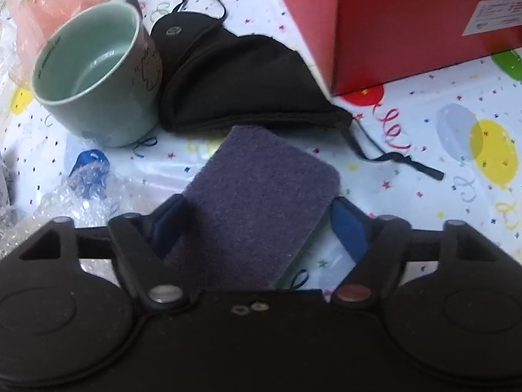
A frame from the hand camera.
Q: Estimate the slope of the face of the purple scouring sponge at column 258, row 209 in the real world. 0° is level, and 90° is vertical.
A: 1 deg
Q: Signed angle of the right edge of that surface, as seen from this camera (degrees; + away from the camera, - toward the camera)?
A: -7
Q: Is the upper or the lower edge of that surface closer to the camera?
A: lower
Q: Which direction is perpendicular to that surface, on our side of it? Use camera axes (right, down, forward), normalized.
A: [-0.11, -0.28, -0.95]
